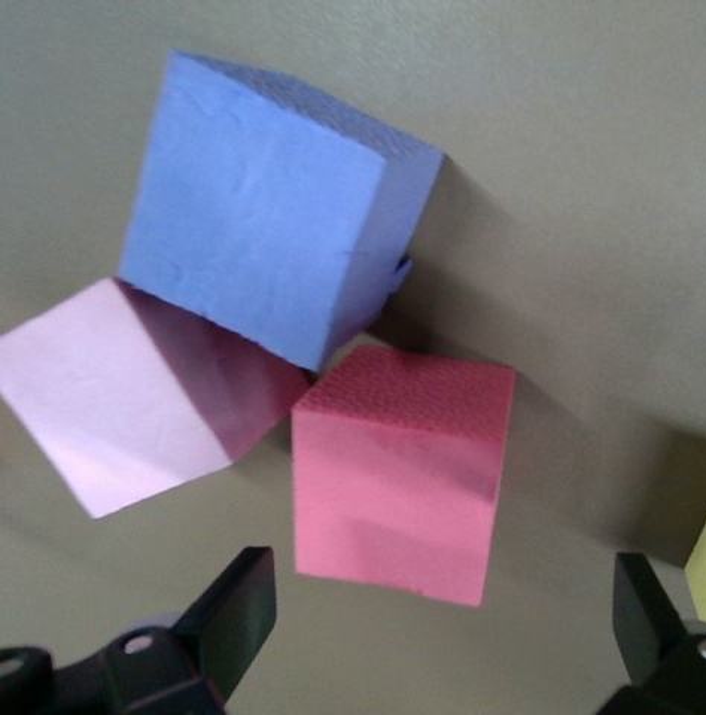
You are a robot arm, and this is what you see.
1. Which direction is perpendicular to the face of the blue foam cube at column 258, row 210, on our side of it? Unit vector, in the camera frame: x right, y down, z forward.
x=-0.35, y=0.32, z=-0.88
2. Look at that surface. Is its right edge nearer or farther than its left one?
nearer
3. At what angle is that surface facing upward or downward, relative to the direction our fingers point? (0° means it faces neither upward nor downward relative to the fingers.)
15 degrees down
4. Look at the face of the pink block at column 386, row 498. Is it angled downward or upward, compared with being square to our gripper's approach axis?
down
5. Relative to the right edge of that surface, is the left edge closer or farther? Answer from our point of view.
farther
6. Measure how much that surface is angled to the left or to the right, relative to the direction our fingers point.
7 degrees left
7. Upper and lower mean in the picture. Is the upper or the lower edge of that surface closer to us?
upper
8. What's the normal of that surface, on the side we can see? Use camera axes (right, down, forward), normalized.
x=-0.32, y=0.33, z=-0.89
